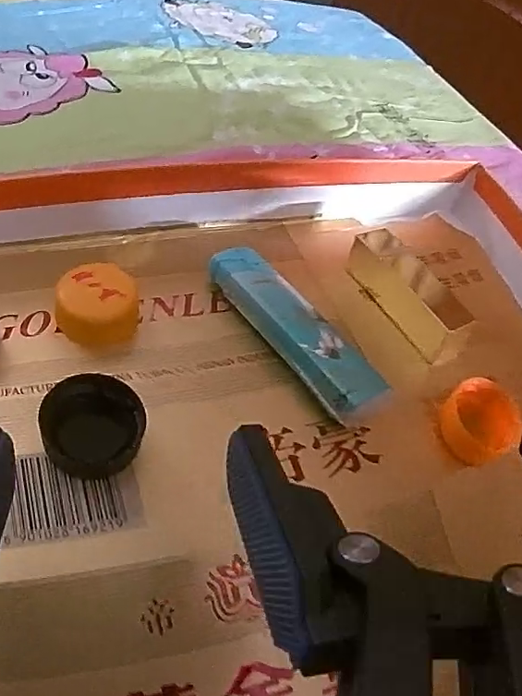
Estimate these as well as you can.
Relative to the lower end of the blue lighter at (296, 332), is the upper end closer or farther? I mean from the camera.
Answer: farther
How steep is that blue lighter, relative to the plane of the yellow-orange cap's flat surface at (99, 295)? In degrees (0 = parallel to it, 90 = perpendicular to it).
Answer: 6°
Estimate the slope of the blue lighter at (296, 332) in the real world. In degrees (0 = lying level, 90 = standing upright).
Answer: 4°
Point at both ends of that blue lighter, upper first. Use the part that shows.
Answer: (217, 252) and (372, 413)
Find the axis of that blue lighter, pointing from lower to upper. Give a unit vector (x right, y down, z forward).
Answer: x=-0.60, y=-0.66, z=0.45
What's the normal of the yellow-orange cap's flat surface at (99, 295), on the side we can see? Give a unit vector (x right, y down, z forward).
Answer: x=0.21, y=-0.57, z=-0.79
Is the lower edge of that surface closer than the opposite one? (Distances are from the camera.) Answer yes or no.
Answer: yes
